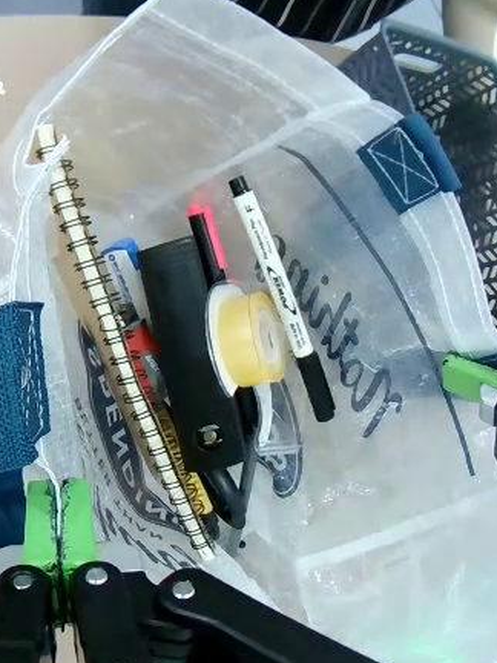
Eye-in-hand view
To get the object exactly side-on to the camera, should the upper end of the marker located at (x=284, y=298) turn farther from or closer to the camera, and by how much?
Turn it farther from the camera by 18 degrees.
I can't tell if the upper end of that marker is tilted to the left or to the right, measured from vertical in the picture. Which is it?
Left.
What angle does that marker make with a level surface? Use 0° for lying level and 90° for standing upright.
9 degrees.
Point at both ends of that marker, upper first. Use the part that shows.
(x=234, y=178) and (x=327, y=420)
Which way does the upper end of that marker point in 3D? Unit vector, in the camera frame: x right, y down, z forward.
[-0.36, -0.88, -0.32]
